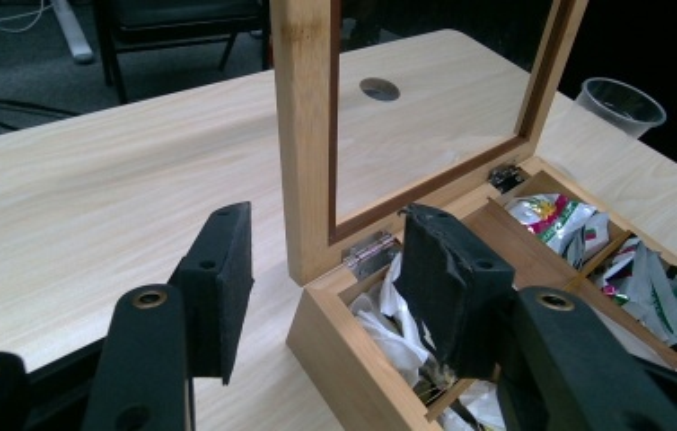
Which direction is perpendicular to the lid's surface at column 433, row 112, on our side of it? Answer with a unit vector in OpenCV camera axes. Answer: (0.65, 0.42, -0.63)
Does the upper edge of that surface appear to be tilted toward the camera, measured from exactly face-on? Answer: yes
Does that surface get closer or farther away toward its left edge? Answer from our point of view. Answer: closer
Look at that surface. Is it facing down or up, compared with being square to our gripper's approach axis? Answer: down
